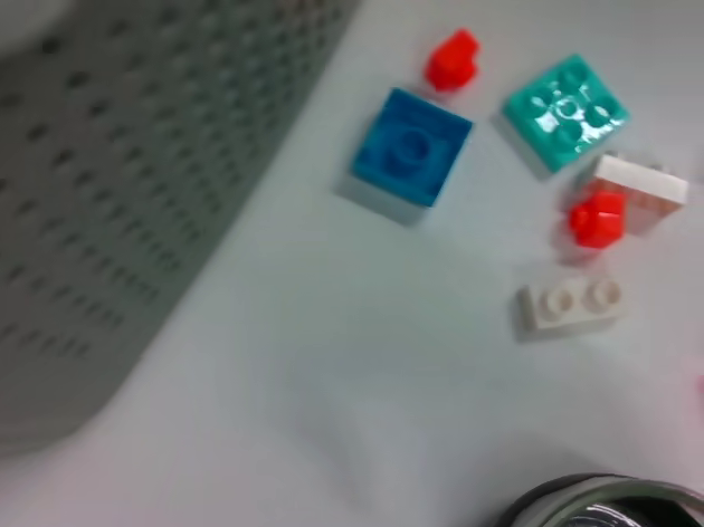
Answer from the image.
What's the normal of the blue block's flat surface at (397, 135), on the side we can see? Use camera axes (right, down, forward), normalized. [0.02, -0.24, -0.97]
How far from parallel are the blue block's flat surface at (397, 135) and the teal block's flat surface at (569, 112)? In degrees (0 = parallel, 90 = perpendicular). 3°
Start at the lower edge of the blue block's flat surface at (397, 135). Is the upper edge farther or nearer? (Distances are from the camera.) farther
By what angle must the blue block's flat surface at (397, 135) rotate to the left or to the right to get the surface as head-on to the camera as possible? turn it to the left by 5°
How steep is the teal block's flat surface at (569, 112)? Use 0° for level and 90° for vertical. 3°
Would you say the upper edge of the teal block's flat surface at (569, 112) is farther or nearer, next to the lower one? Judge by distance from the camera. farther
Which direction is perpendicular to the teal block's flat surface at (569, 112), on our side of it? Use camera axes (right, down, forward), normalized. [0.02, -0.19, -0.98]
